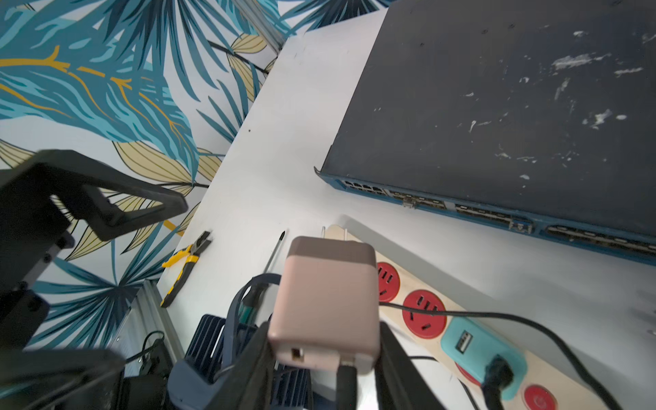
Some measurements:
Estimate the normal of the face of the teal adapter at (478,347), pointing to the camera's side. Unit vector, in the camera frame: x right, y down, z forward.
x=-0.57, y=-0.31, z=-0.76
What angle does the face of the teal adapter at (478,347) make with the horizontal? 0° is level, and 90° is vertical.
4°.
